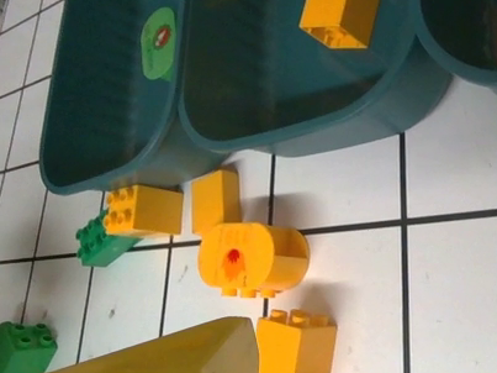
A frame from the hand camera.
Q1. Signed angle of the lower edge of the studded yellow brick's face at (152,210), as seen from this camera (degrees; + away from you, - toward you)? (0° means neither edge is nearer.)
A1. -3

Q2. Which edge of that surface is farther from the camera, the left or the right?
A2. right

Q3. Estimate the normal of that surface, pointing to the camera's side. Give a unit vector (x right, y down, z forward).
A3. [0.67, -0.08, -0.74]

